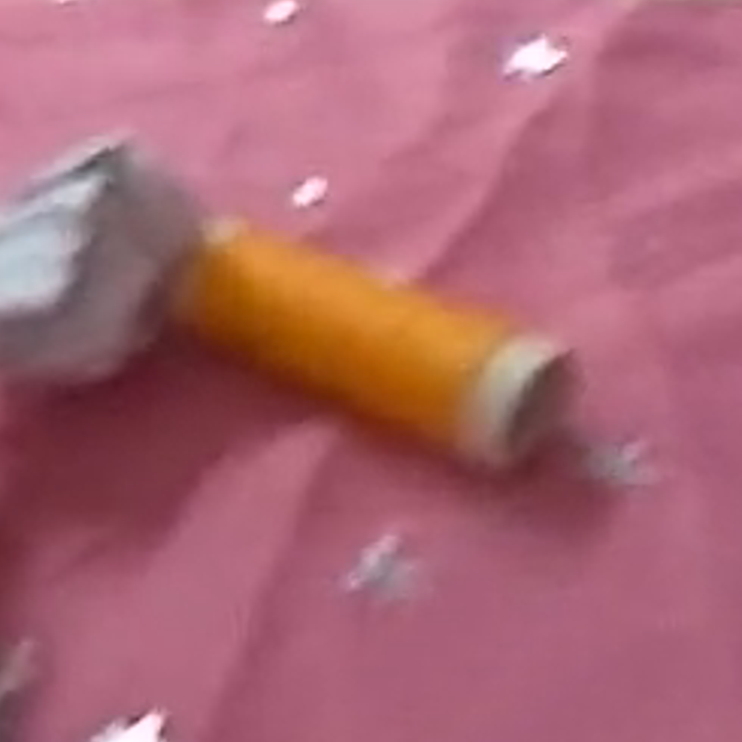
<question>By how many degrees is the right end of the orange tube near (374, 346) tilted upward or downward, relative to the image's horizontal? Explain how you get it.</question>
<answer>Ends: right (558, 426); left (188, 269)
Result: Downward by 23 deg.</answer>
